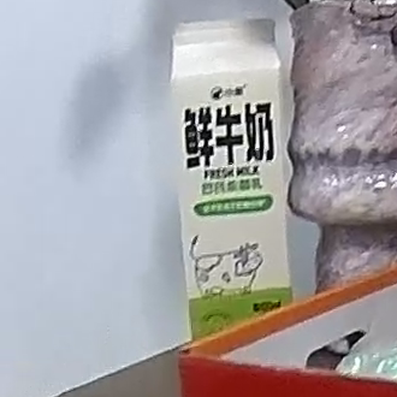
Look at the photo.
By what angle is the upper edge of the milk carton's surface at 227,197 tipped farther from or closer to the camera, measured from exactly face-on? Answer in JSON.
{"direction": "closer", "degrees": 4}
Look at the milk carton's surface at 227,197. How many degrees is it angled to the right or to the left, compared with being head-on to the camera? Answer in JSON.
{"direction": "none", "degrees": 0}
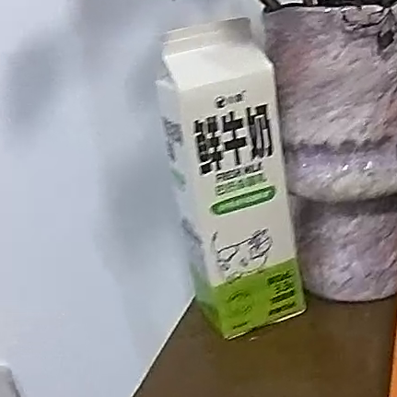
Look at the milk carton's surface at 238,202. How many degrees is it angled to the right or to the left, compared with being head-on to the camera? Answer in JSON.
{"direction": "right", "degrees": 20}
